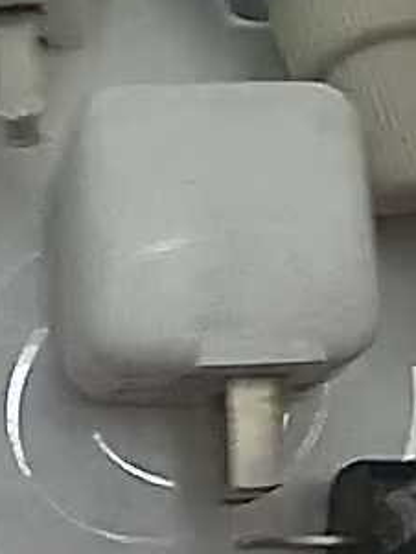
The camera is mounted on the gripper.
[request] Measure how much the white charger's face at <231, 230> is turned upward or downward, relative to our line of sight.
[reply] up by 18 degrees
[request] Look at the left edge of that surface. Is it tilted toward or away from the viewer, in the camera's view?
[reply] toward
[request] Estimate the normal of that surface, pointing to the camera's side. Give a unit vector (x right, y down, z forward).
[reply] (0.19, -0.27, -0.94)
